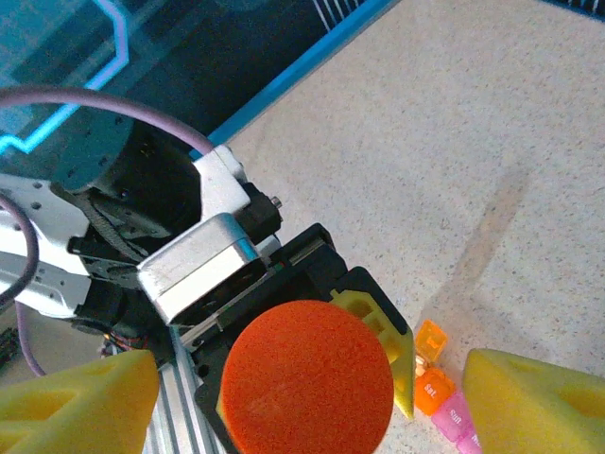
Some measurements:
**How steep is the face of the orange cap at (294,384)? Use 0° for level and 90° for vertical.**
25°

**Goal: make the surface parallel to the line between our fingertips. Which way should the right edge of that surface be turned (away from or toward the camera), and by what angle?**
turn it 2° away from the camera

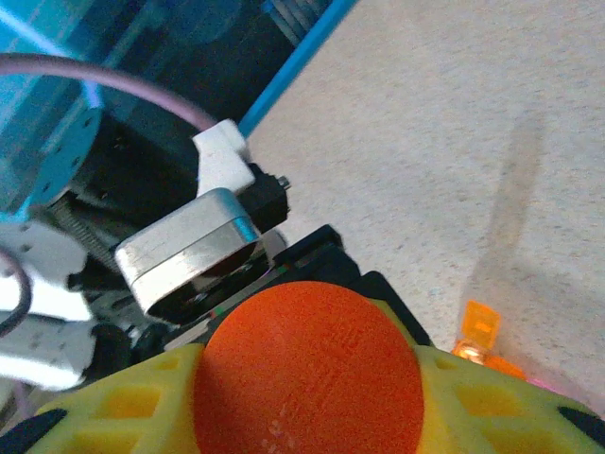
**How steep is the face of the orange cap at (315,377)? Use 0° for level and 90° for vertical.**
35°

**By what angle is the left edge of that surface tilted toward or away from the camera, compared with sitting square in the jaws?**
0°

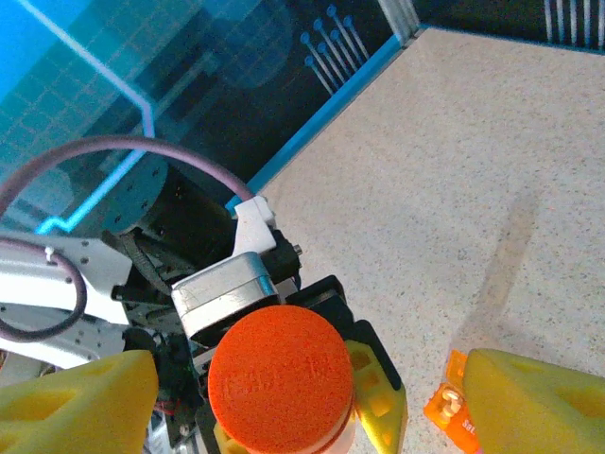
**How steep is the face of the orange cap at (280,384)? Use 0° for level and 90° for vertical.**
29°

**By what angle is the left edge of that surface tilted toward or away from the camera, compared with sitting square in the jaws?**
4° away from the camera

